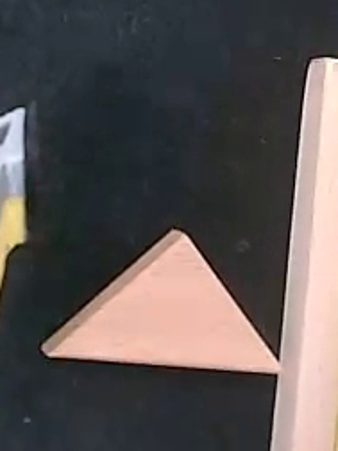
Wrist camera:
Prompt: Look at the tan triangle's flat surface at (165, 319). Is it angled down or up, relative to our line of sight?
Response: Down.

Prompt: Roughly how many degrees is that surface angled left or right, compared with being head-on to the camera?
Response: 21° right.

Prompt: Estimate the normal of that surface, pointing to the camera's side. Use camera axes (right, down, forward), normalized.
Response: (0.35, 0.14, -0.92)

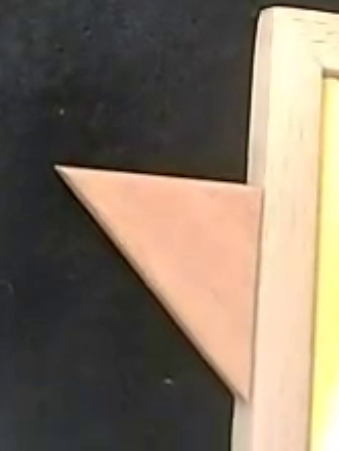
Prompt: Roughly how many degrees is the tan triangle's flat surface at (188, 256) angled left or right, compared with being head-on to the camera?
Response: 14° right.

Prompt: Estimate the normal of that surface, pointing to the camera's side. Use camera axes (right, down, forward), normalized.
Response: (0.22, 0.08, -0.97)

